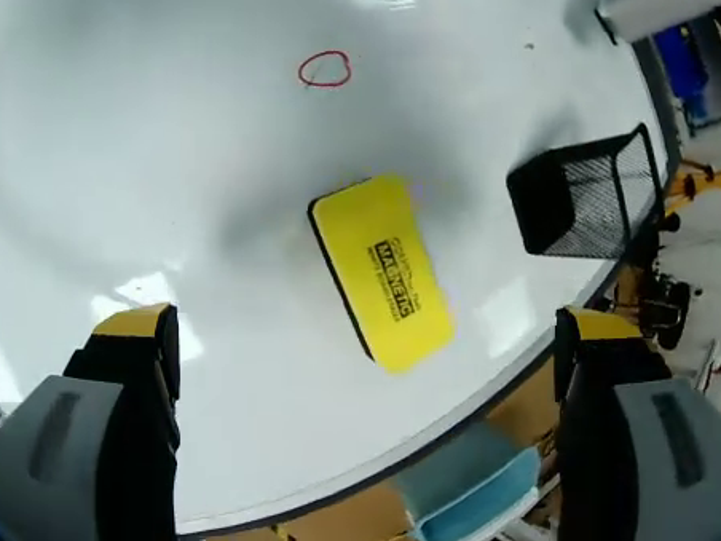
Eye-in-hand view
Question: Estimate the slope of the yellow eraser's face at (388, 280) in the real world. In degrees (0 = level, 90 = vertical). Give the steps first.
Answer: Normal (right, down, forward): [0.32, 0.15, -0.93]
Up: [0.34, 0.15, -0.93]
Result: 1°

